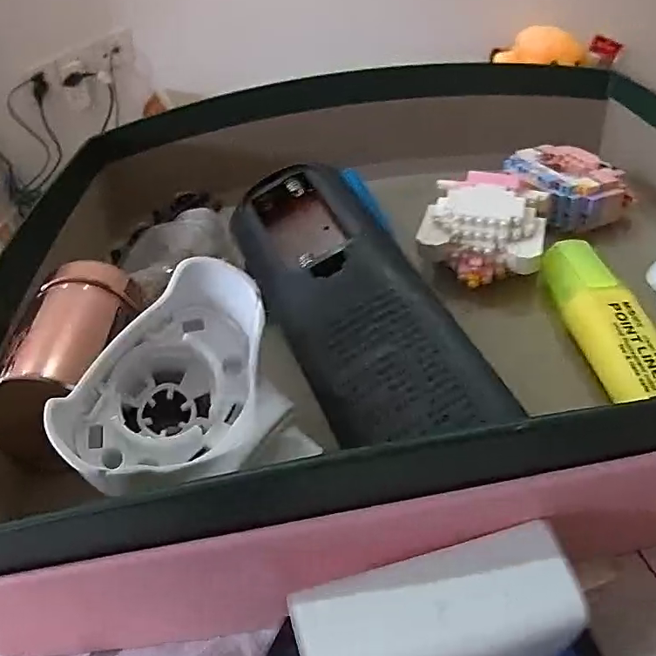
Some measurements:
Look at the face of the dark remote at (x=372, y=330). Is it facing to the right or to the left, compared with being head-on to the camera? to the left
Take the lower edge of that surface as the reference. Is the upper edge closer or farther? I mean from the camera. farther
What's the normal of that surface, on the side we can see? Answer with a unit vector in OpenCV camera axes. [-0.28, -0.54, -0.79]
